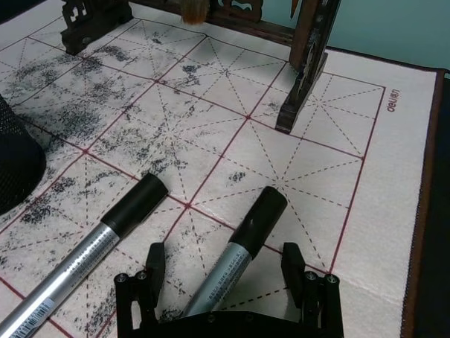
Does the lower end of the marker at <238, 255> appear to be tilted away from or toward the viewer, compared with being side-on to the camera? Toward the viewer
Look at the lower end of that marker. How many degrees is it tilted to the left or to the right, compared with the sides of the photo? To the left by 34 deg
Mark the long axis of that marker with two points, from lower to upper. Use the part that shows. <191, 324> and <279, 192>
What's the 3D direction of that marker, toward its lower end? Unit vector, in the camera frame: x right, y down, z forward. [-0.57, 0.72, -0.39]
